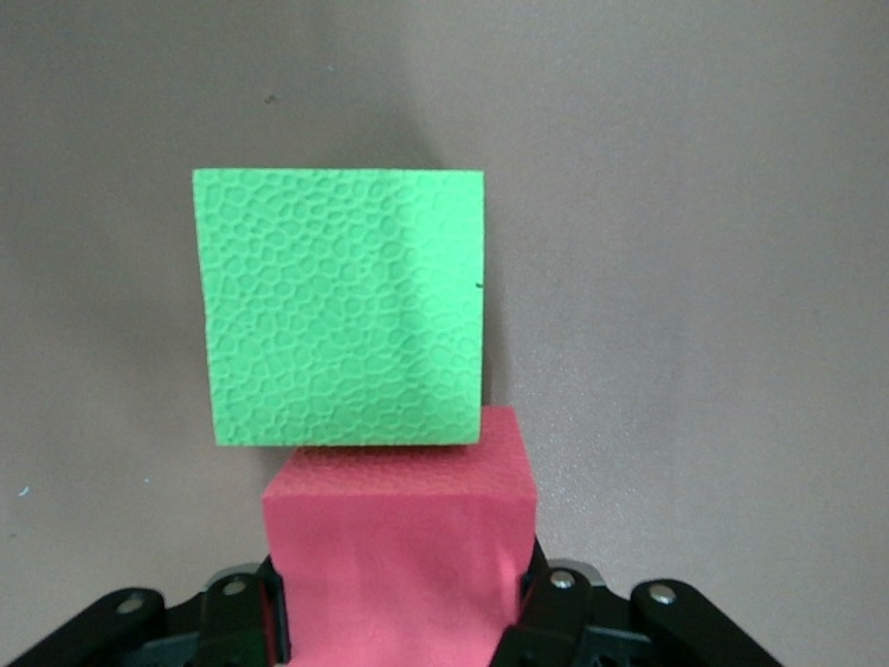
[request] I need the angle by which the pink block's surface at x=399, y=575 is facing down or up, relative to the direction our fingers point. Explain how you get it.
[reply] Normal (right, down, forward): (0.02, 0.24, -0.97)
Fingers: (0.00, -0.11, 0.99)
Result: Down by 8°.
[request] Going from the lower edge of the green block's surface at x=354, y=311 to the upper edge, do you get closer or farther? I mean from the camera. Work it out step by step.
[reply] Normal (right, down, forward): (0.03, 0.19, -0.98)
Result: Closer.
